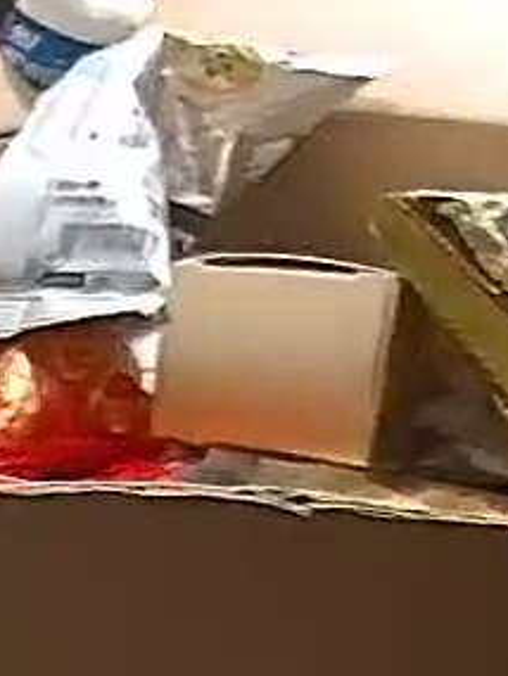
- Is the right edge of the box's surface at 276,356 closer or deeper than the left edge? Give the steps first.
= Normal (right, down, forward): [-0.48, -0.01, -0.88]
Result: closer
